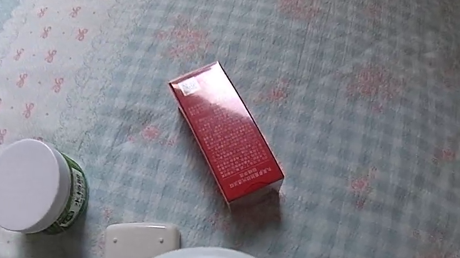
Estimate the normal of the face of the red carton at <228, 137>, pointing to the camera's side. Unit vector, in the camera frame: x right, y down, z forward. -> [-0.06, -0.41, -0.91]
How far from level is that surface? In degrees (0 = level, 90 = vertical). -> 4°
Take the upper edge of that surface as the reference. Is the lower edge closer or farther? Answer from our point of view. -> Closer
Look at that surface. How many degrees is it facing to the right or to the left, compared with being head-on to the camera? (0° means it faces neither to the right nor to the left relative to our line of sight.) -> Left by 4°
